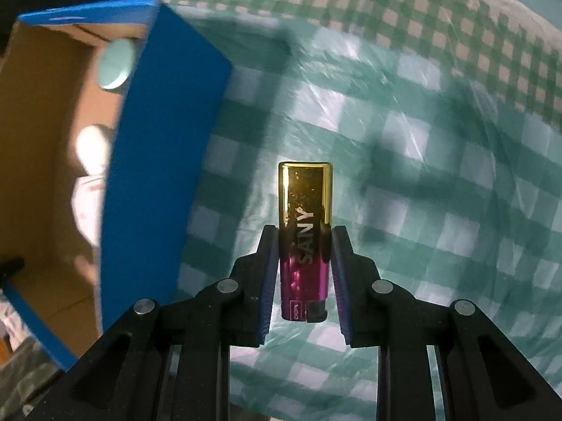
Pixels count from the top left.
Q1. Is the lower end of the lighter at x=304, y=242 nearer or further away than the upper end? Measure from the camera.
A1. Further away

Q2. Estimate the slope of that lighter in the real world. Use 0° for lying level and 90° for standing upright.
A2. 3 degrees

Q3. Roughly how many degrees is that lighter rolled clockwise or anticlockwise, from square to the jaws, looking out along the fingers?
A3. Anticlockwise by 1 degree

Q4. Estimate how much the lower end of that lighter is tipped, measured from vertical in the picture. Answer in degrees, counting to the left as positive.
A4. 0

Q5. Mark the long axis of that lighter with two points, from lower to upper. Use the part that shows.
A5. x=304, y=322 and x=303, y=161

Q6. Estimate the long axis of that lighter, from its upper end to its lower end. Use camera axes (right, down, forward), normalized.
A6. [0.02, 0.97, 0.22]

